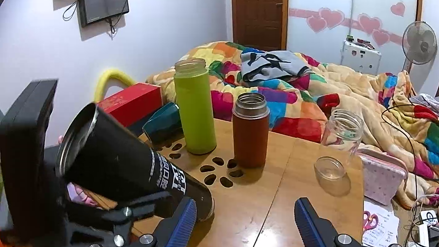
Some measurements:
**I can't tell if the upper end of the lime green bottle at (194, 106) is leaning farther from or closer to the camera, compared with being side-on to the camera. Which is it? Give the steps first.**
Ends: upper (187, 59); lower (203, 153)
Axis, lower to upper (right, down, forward): [-0.09, -0.85, -0.51]
Result: closer to the camera

